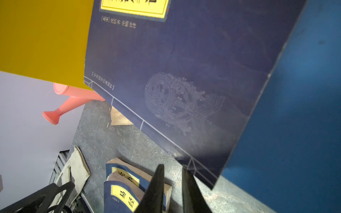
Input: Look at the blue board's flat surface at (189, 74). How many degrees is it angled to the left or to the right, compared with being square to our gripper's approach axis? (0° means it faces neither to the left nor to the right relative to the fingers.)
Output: 36 degrees to the left
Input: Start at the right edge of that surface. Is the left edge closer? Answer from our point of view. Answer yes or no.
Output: no
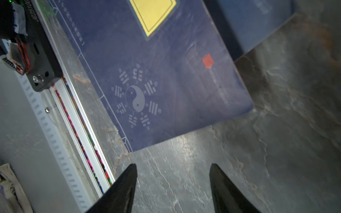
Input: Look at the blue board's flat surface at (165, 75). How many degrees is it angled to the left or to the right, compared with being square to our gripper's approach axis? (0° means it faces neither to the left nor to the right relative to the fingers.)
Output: 28 degrees to the left
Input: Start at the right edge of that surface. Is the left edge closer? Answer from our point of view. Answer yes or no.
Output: no
